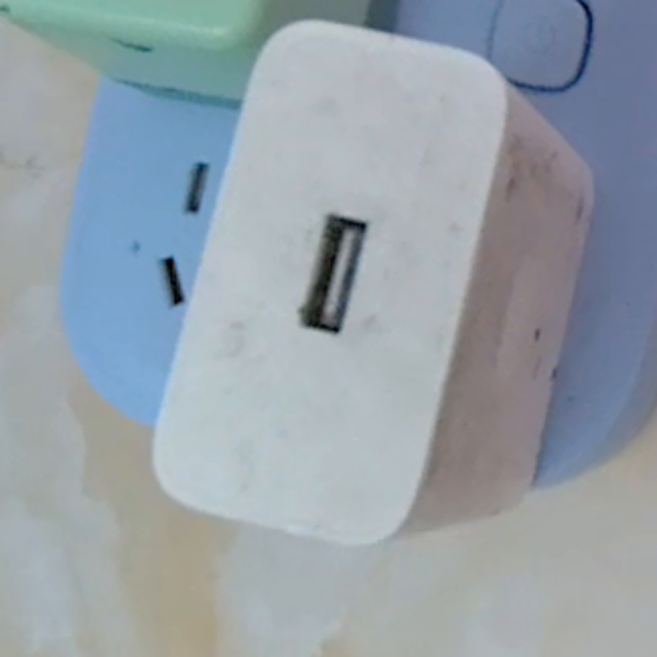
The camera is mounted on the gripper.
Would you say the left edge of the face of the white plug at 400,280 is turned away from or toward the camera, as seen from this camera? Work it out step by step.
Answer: Normal (right, down, forward): (-0.36, -0.09, -0.93)
Result: away
